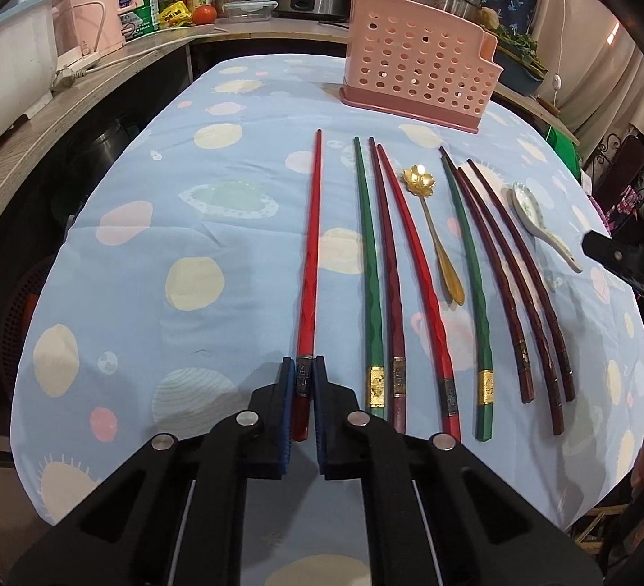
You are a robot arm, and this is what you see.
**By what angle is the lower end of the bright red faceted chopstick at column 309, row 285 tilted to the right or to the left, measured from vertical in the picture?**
4° left

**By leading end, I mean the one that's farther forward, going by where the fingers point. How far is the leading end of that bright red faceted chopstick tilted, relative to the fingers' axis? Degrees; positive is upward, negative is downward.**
47

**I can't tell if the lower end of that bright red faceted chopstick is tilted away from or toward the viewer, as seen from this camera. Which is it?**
toward

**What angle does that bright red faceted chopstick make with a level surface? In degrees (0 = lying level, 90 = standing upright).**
0°

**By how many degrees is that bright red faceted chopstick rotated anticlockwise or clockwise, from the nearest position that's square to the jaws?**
5° clockwise

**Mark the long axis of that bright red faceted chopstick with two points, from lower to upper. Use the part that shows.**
column 298, row 441 and column 319, row 129

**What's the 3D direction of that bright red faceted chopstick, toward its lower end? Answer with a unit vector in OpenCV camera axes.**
x=-0.04, y=0.88, z=-0.47

